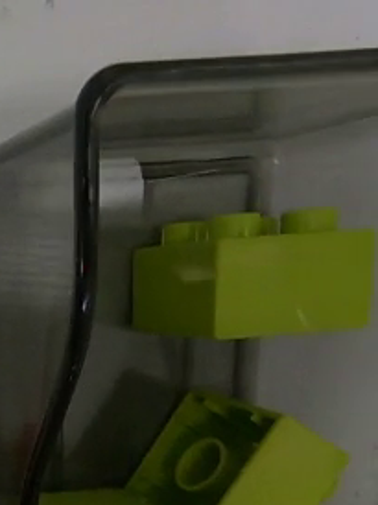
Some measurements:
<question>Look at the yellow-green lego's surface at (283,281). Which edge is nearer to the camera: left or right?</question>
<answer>The left edge</answer>
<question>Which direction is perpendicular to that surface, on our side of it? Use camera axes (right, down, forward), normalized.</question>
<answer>(0.49, -0.02, -0.87)</answer>
